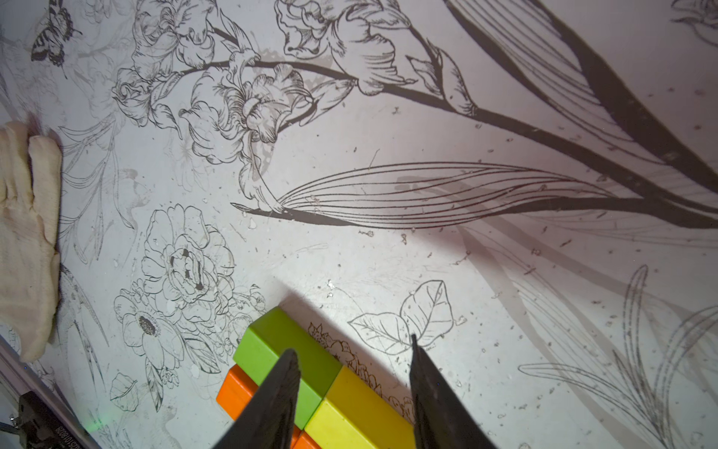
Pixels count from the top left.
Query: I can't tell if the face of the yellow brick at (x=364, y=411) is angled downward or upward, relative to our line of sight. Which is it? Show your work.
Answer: Normal (right, down, forward): x=0.48, y=-0.81, z=-0.32
Result: upward
